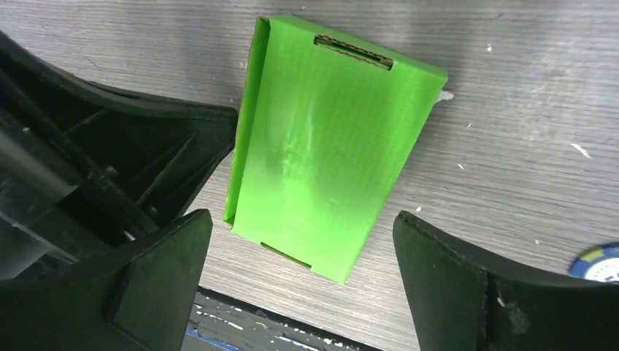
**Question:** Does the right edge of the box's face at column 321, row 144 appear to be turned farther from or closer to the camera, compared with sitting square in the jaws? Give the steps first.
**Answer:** Normal (right, down, forward): (-0.33, 0.43, -0.84)
Line between the fingertips: (1.00, 0.00, 0.02)
Result: Closer to the camera

